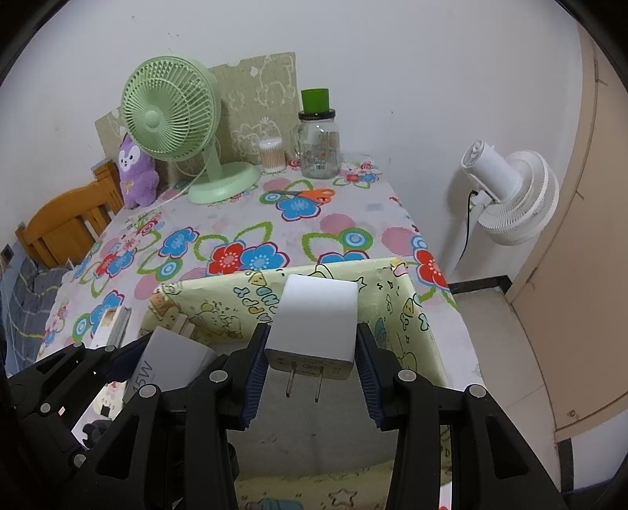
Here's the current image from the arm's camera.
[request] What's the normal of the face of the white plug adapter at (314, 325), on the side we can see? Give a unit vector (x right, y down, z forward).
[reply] (0.01, -0.73, -0.68)
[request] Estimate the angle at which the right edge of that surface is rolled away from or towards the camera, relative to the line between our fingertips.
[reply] 0°
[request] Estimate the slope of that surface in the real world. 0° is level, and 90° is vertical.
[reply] 5°
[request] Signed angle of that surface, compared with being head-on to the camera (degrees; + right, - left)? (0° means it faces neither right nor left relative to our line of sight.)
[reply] 1
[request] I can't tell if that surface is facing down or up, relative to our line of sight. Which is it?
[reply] up
